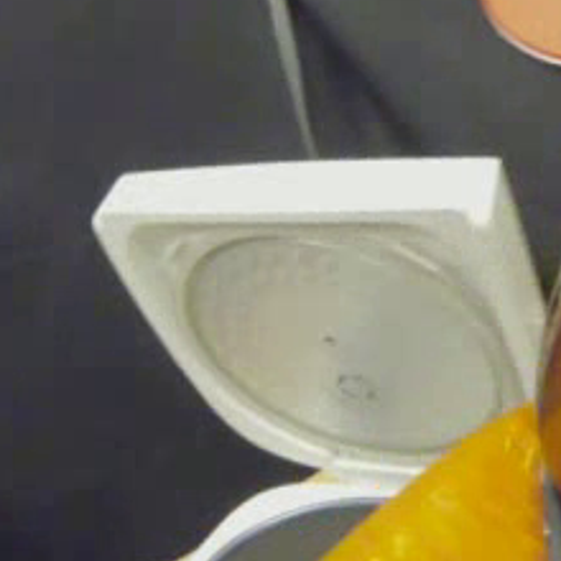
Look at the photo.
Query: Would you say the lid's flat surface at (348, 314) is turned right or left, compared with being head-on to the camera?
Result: Left
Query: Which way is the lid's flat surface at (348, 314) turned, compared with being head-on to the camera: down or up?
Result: Down
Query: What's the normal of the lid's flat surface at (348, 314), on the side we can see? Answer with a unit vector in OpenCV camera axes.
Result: (-0.43, 0.65, -0.63)
